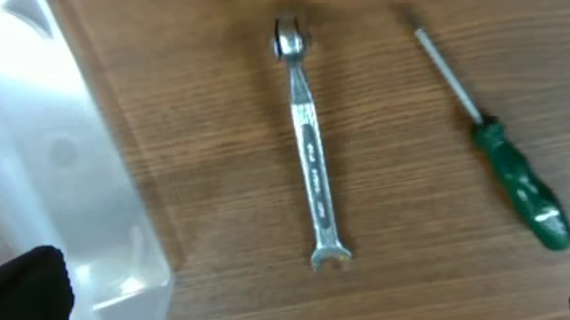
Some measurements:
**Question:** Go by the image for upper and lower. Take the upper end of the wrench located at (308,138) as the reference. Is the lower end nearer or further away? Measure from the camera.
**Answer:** further away

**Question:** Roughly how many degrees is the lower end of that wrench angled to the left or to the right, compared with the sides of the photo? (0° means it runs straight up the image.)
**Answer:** to the right by 10°

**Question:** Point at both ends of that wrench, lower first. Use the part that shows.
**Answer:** (332,267) and (285,14)

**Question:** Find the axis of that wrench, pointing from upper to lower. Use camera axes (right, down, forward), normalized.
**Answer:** (0.18, 0.81, 0.55)

